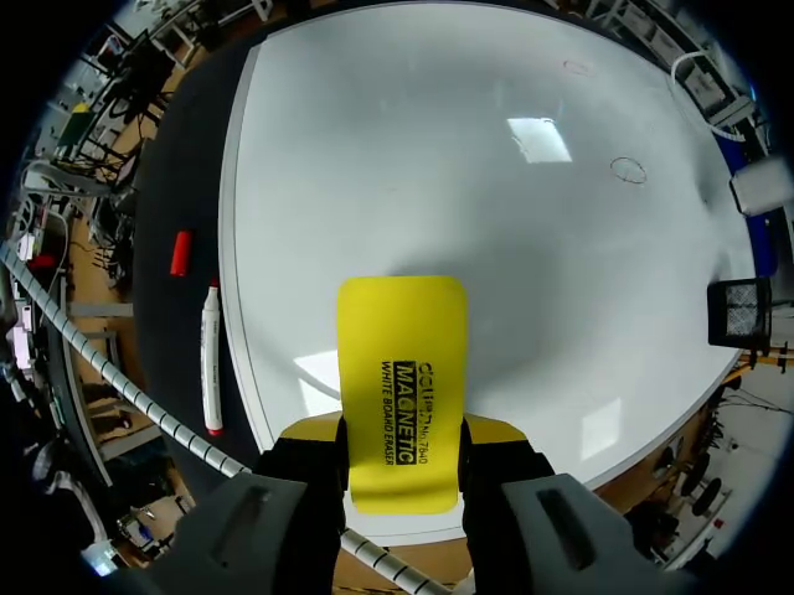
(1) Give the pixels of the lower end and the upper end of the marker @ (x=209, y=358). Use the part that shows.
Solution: (x=215, y=435) and (x=214, y=280)
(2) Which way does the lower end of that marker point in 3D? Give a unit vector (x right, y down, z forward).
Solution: (-0.11, 0.99, -0.05)
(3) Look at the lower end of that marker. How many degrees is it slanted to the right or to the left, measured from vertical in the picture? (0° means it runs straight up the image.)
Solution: 1 degree right
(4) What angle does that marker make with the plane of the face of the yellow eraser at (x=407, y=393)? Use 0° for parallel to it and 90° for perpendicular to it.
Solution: 2 degrees
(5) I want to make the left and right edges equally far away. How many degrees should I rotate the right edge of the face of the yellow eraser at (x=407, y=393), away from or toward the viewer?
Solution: turn it 2 degrees toward the viewer
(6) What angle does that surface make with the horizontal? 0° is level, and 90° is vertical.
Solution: 4 degrees
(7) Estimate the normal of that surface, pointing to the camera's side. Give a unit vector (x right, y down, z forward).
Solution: (0.00, -0.09, -1.00)
